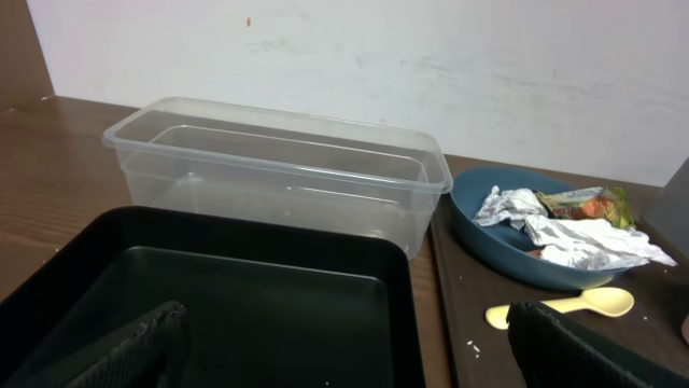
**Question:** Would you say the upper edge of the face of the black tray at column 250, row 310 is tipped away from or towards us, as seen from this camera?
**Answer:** Away.

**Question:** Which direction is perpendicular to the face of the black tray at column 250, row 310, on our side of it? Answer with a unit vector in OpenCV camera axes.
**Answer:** [0.12, -0.84, -0.52]

